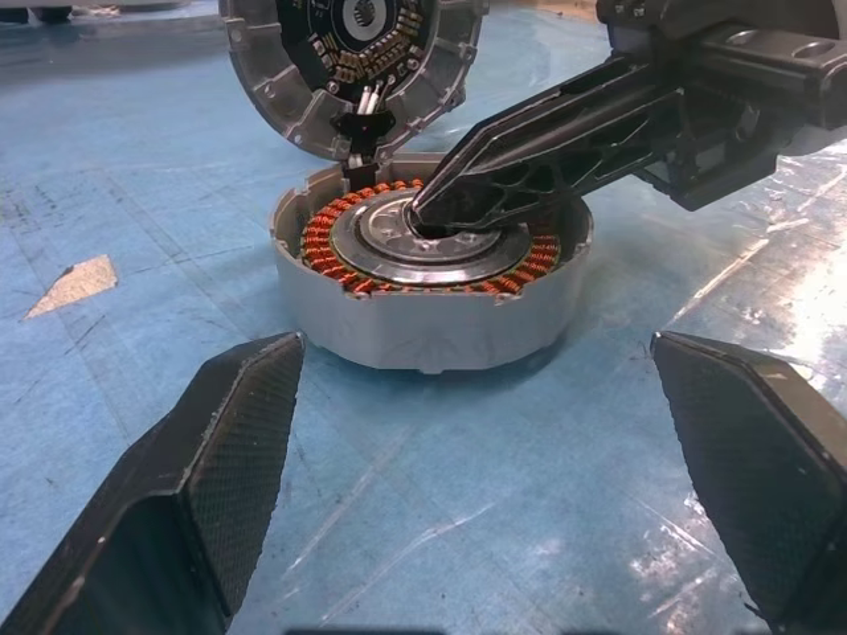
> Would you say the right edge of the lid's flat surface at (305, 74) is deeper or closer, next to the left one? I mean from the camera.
Deeper.
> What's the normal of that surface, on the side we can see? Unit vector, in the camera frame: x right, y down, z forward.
(0.76, 0.35, -0.55)
